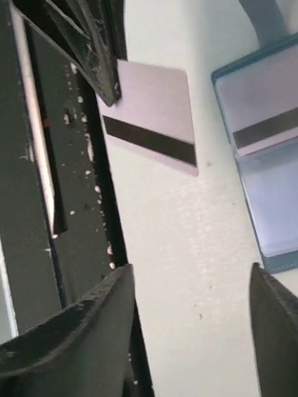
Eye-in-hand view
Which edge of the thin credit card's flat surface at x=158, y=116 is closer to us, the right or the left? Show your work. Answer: Normal (right, down, forward): x=-0.79, y=0.15, z=-0.59
Result: right
